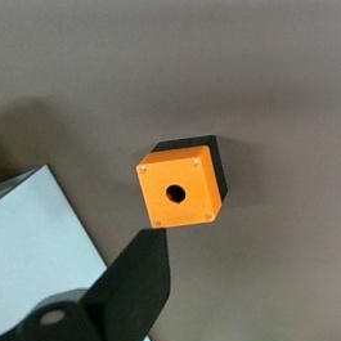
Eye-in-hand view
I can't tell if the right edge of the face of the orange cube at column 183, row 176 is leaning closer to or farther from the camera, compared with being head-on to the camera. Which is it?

closer

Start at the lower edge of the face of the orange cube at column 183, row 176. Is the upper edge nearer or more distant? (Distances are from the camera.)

nearer

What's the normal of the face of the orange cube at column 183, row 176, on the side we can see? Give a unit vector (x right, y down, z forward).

[-0.32, 0.43, -0.84]

